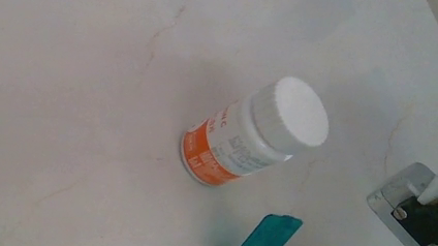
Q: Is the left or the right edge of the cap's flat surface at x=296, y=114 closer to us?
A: left
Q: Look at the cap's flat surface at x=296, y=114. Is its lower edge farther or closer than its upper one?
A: closer
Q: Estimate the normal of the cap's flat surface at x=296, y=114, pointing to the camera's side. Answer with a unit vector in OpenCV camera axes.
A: [0.61, -0.36, -0.70]
